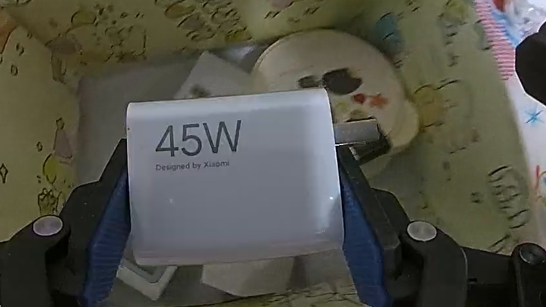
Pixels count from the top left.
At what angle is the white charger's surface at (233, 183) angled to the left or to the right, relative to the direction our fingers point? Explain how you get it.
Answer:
Normal (right, down, forward): (0.11, -0.08, -0.99)
Fingers: (-0.11, -0.51, 0.85)
Result: To the left by 1 deg
